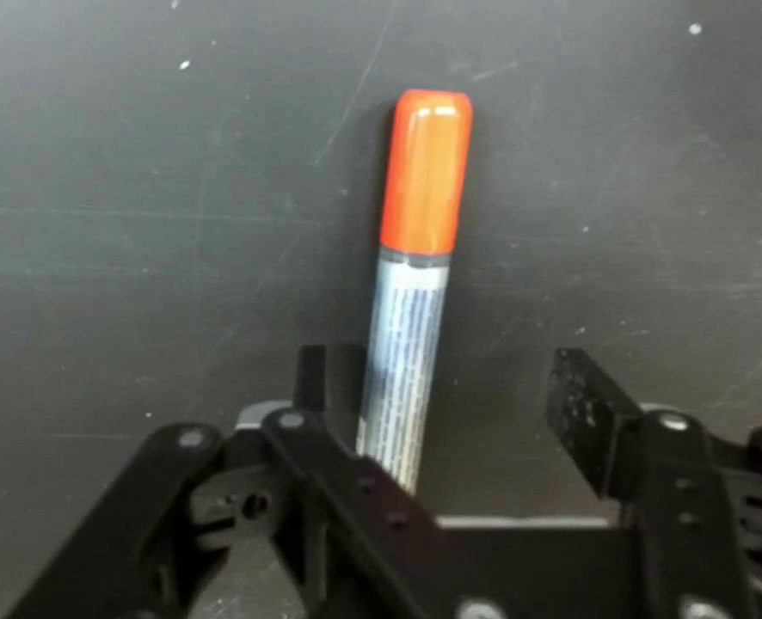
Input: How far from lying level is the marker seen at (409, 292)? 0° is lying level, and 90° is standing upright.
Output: 1 deg.
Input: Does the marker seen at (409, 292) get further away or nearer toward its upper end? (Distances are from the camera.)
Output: Nearer.
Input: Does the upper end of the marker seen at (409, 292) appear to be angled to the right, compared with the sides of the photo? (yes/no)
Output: Yes.
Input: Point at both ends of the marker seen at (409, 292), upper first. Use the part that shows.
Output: (437, 91) and (381, 488)
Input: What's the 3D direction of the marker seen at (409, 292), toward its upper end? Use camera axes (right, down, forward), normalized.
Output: [0.11, -0.92, -0.37]
